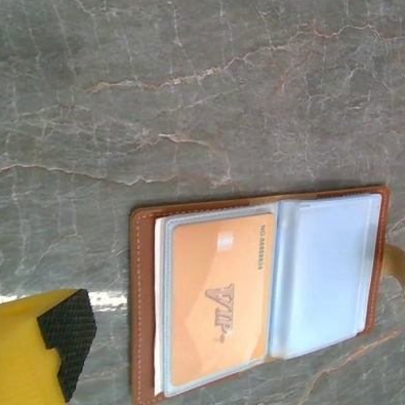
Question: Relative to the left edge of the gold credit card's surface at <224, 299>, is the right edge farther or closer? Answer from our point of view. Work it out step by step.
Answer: Normal (right, down, forward): x=0.35, y=0.29, z=-0.89
Result: farther

